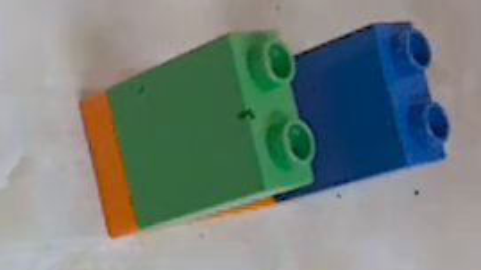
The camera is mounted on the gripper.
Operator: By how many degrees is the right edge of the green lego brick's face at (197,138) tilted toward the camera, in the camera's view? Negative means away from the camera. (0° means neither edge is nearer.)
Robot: 44
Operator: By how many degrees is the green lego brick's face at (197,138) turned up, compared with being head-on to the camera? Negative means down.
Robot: -9
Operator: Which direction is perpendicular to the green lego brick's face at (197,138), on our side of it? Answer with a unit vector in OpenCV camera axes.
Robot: x=-0.67, y=0.11, z=-0.74
